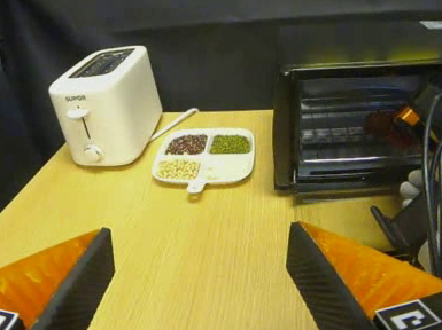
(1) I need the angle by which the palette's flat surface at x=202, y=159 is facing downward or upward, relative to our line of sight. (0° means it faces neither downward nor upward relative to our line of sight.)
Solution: up by 49°
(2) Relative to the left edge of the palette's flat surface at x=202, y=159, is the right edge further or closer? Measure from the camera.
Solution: closer
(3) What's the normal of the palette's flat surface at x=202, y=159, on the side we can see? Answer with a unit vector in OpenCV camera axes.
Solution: [-0.09, -0.74, -0.66]
